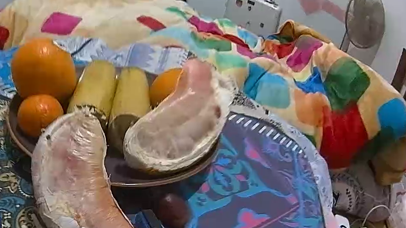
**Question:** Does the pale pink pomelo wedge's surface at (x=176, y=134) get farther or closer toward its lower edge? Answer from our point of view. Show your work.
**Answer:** Normal (right, down, forward): [0.42, -0.36, -0.84]
Result: closer

